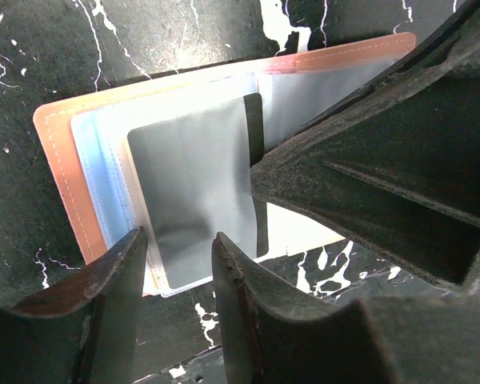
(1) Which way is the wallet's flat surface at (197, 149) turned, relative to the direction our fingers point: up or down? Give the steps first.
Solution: Normal (right, down, forward): x=0.44, y=0.41, z=-0.80
Fingers: x=-0.11, y=-0.76, z=0.64
Result: Up.
